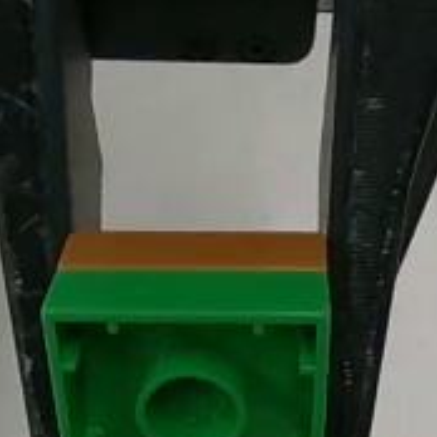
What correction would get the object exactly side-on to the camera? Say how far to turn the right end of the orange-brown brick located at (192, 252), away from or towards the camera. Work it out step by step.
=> Ends: right (325, 254); left (58, 251)
Axis, left to right (right, down, forward): x=1.00, y=0.01, z=0.00
Result: Turn it 2 deg away from the camera.
